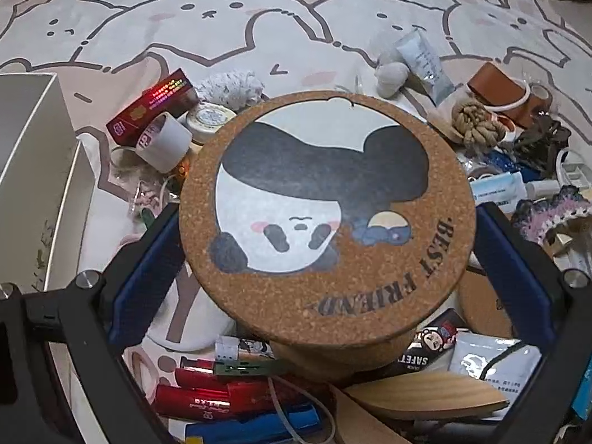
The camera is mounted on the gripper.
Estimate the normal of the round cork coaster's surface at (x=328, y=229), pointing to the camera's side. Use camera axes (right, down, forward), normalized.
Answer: x=-0.04, y=-0.47, z=-0.88
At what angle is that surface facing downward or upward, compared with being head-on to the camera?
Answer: up by 27 deg
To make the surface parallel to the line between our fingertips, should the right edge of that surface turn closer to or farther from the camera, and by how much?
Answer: turn it closer to the camera by 1 deg
